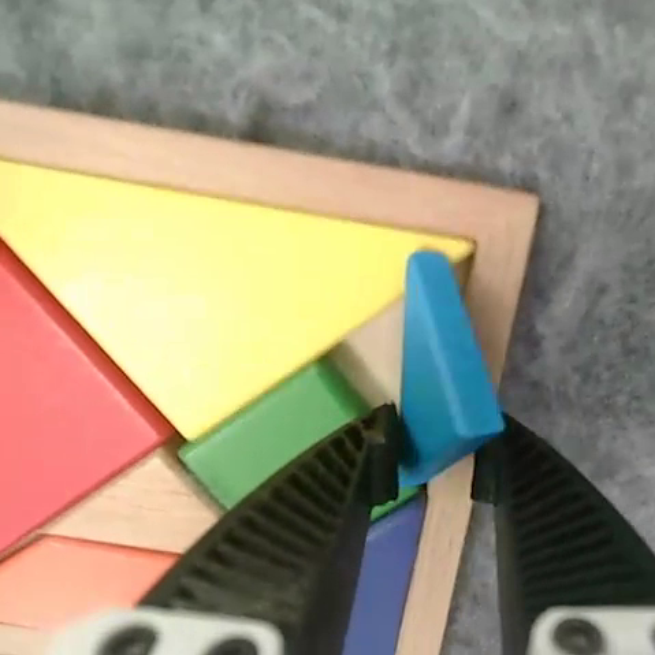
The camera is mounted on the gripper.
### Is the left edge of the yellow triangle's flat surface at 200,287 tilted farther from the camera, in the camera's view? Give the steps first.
Normal (right, down, forward): [-0.18, 0.29, -0.94]
Result: yep

